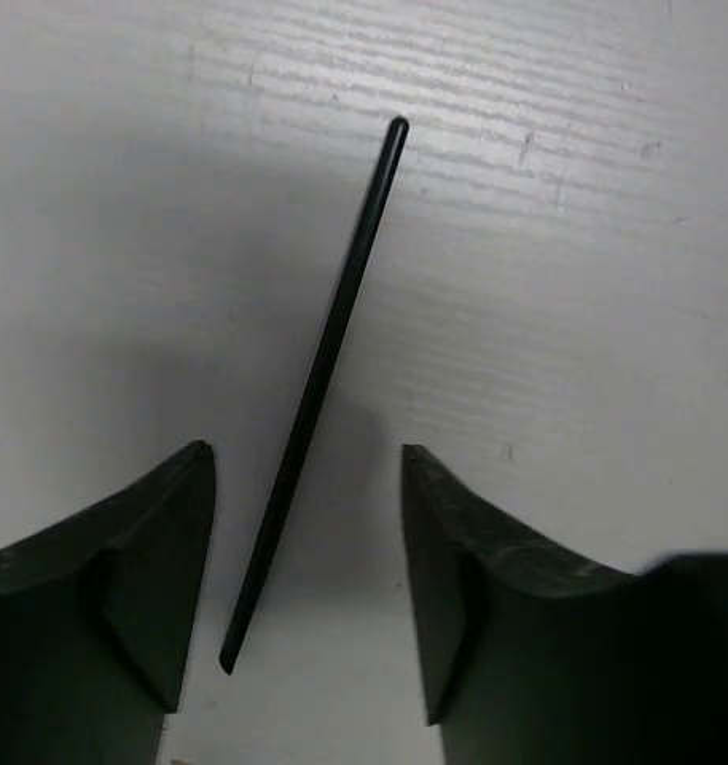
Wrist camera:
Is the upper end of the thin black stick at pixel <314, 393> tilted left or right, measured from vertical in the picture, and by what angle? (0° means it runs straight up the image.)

right by 18°

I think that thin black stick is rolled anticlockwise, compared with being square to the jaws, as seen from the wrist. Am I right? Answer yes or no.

no

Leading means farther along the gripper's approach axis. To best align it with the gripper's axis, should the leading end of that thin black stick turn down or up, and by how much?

turn it down by 58°

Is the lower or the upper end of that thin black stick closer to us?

the upper end

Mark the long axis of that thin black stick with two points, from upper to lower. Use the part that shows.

<402, 117> and <225, 672>

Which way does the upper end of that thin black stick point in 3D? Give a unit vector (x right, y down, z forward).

x=0.31, y=-0.91, z=-0.29

